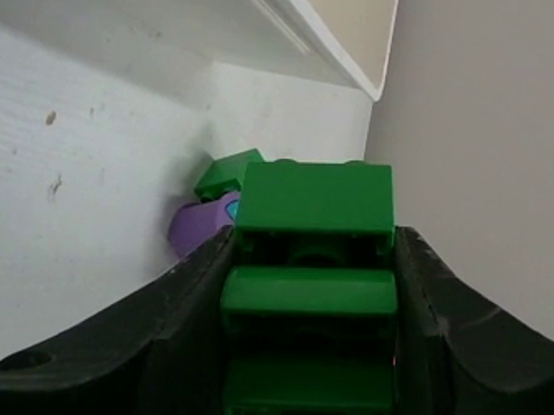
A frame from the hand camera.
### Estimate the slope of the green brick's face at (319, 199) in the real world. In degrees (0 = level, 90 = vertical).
89°

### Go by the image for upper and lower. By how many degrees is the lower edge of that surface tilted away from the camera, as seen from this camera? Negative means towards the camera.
-43

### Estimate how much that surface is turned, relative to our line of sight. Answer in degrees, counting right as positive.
-5

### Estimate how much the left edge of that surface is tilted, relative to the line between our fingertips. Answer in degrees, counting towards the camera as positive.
-1

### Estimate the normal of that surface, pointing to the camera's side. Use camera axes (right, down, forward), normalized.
x=-0.11, y=-0.67, z=-0.74

